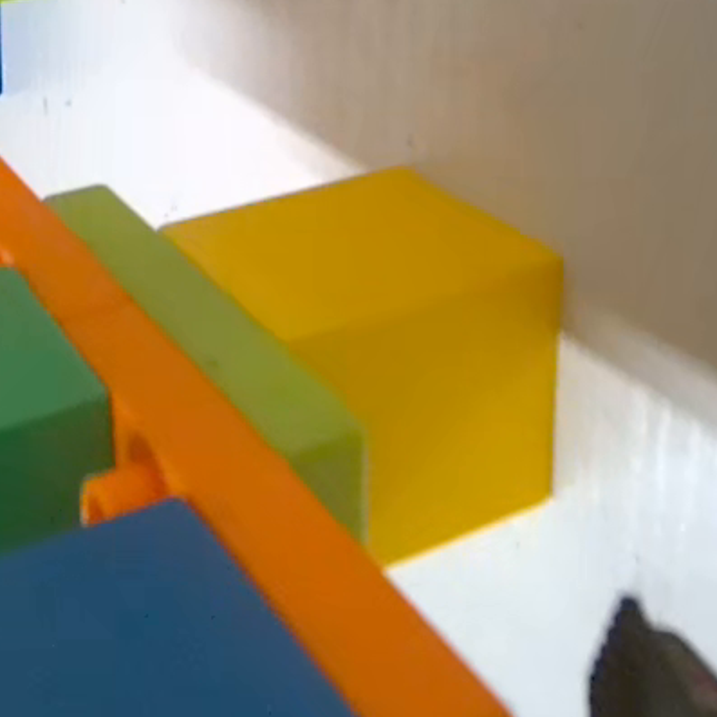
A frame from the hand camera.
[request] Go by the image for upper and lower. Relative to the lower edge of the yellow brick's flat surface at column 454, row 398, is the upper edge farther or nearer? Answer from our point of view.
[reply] Nearer
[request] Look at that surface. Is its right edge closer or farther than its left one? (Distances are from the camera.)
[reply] Farther
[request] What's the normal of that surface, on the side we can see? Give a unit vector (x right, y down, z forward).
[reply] (0.44, 0.47, -0.77)
